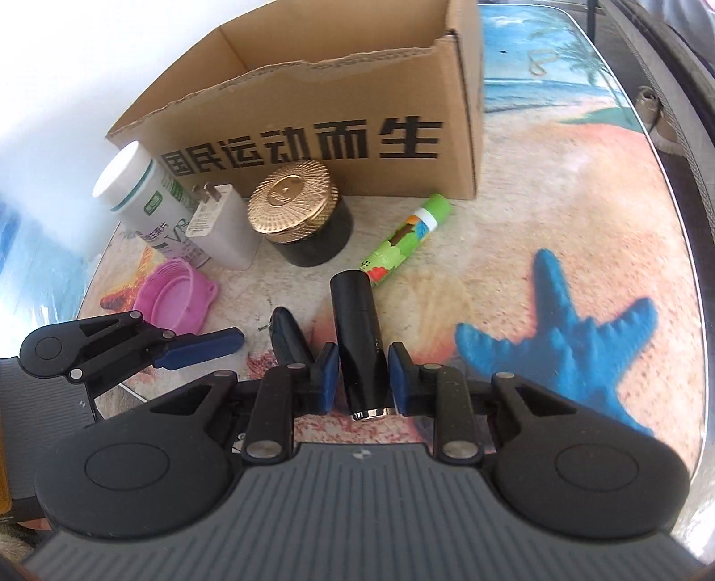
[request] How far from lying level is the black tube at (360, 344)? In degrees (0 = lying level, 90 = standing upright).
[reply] 2 degrees
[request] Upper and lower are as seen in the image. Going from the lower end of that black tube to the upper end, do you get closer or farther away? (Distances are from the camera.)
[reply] farther away
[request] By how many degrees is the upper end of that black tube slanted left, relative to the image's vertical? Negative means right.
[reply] 9
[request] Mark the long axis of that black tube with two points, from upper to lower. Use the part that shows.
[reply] (348, 270) and (372, 418)
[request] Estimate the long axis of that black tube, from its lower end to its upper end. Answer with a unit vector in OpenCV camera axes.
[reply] [-0.15, -0.85, 0.51]
